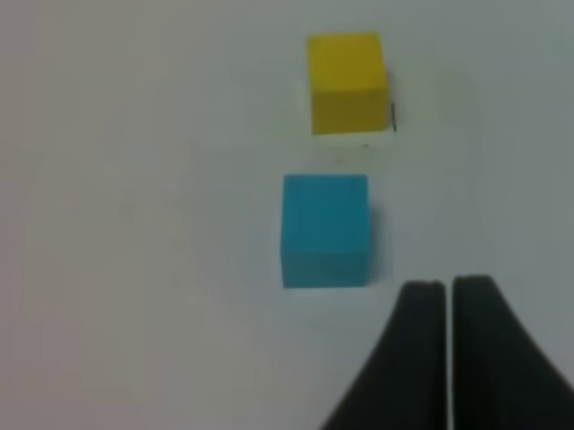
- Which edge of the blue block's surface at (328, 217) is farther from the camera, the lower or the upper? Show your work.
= Normal (right, down, forward): x=-0.07, y=-0.49, z=-0.87
Result: Upper
